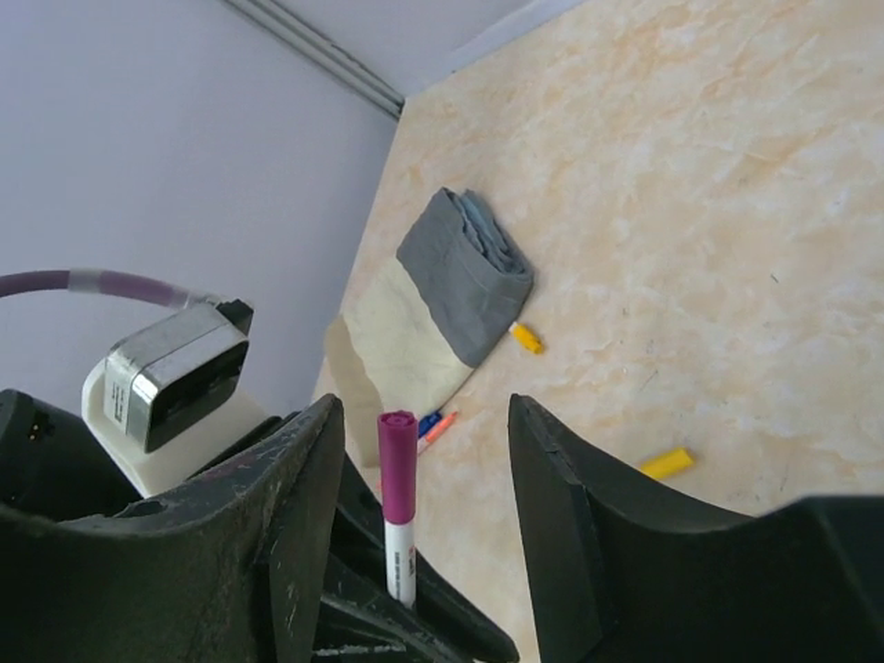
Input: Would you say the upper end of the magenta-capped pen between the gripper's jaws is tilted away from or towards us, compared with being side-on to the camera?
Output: Towards.
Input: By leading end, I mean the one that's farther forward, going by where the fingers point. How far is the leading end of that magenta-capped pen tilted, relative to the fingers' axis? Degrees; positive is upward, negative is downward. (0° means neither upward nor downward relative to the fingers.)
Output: 70
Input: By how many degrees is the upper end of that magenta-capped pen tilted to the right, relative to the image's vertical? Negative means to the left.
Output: -2
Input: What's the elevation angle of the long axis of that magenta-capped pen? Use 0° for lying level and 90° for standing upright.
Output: 34 degrees.
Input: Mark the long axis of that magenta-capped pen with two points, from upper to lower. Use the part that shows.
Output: (396, 412) and (401, 607)
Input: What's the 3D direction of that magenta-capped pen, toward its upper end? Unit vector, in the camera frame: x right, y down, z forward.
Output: x=0.02, y=-0.87, z=-0.50
